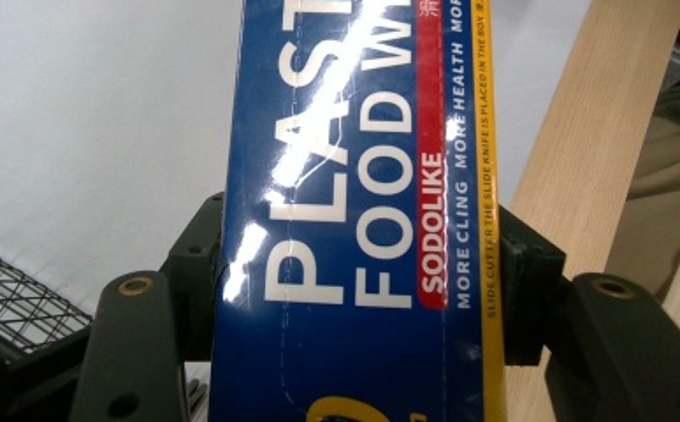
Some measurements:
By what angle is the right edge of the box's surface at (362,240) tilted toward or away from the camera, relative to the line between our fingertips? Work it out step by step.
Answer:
Normal (right, down, forward): [0.01, -0.20, -0.98]
Line between the fingertips: [1.00, 0.00, 0.08]
Result: 4 degrees toward the camera
